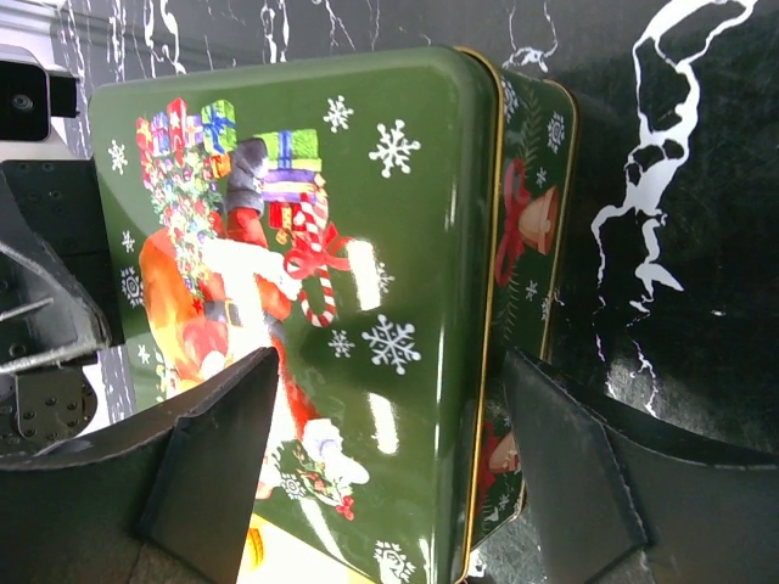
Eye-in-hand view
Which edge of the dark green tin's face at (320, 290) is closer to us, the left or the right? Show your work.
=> Normal (right, down, forward): [-0.59, 0.21, -0.78]
Result: the right edge
